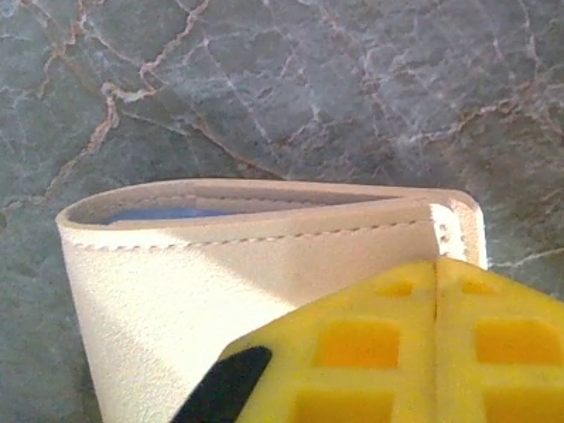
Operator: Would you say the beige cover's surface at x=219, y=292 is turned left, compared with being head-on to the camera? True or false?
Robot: true
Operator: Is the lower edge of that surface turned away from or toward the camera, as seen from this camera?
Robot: away
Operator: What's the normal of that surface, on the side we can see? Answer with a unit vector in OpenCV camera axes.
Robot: [-0.32, 0.41, -0.85]
